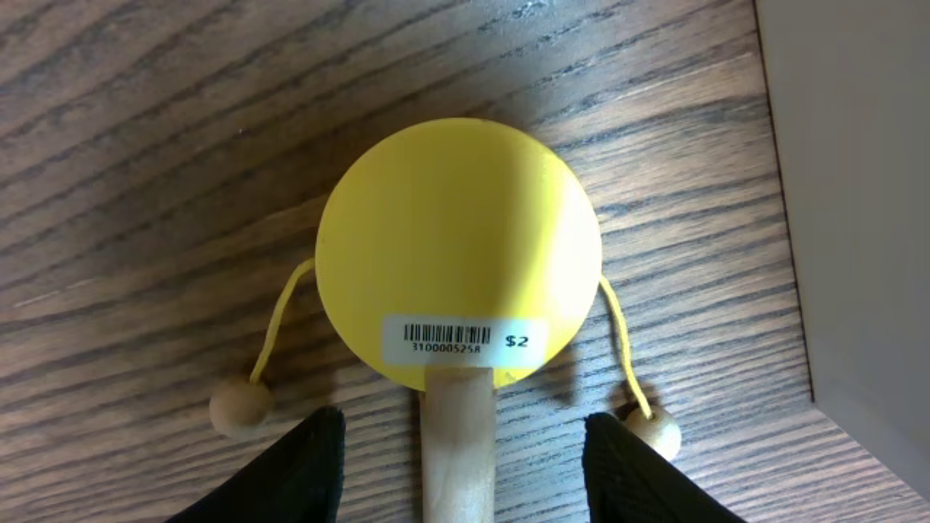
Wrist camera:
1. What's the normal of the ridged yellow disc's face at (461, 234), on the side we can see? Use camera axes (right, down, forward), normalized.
x=0.01, y=0.27, z=-0.96
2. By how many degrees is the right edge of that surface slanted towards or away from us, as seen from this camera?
0 degrees
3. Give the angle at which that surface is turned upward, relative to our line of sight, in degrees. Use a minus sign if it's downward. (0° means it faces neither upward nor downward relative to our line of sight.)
-13
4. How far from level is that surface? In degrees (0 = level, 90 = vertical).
4 degrees
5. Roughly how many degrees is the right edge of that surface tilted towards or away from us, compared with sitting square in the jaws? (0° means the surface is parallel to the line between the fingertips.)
away from us by 1 degree
